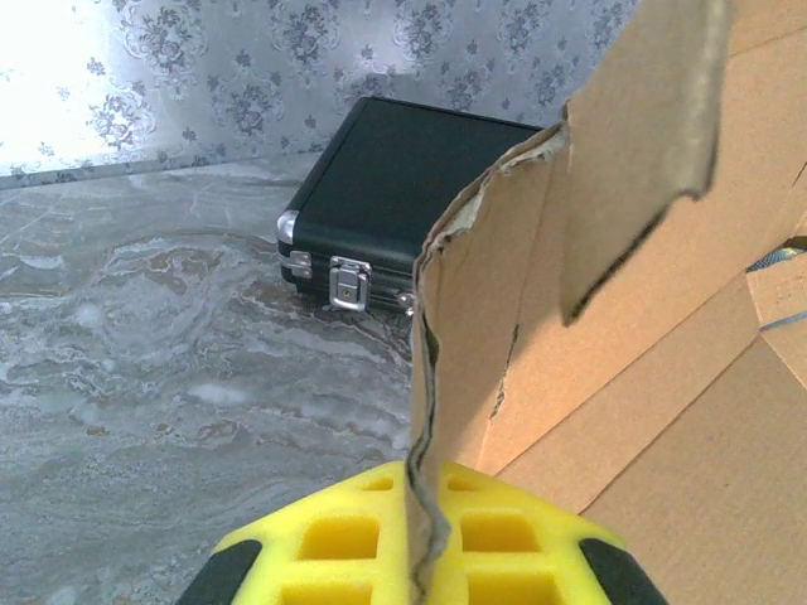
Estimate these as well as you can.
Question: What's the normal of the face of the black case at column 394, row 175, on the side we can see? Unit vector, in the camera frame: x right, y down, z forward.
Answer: (0.09, -0.68, -0.72)

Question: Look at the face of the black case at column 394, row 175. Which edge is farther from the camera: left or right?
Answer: Right.

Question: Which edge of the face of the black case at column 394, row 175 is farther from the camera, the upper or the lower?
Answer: Upper.

